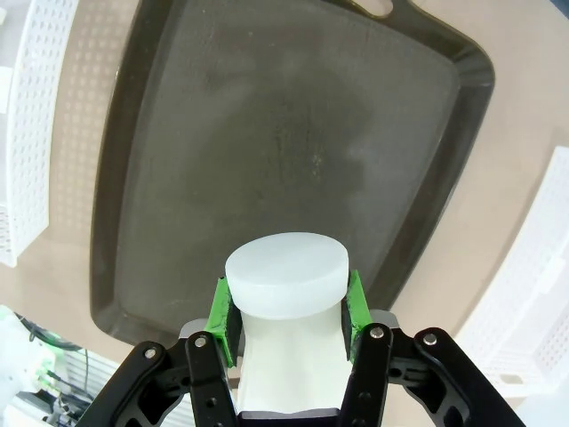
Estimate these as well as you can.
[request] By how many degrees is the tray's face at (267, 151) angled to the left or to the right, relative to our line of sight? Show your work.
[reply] Normal (right, down, forward): [0.00, 0.36, -0.93]
Result: Left by 3 deg.
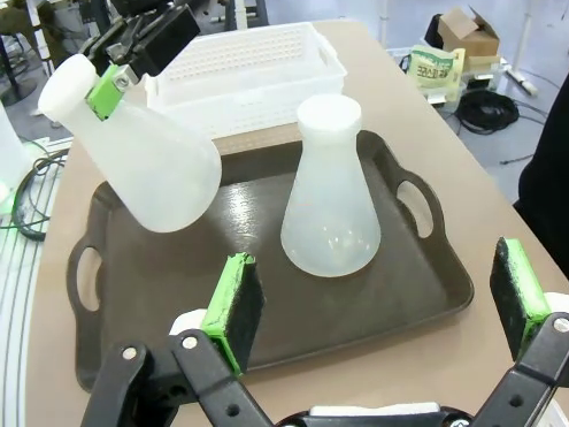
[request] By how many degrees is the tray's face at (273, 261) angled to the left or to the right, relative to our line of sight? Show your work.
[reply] Normal (right, down, forward): [-0.10, -0.66, -0.75]
Result: Left by 9 deg.
